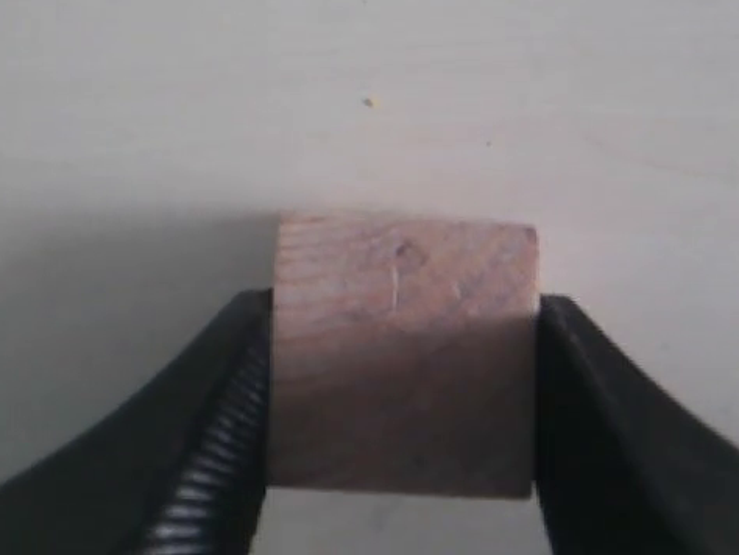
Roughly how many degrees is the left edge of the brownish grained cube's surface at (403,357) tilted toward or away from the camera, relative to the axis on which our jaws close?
1° toward
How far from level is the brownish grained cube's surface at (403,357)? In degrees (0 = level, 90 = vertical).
3°
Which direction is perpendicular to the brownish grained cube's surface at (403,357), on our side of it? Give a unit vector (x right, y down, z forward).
(-0.03, 0.07, -1.00)
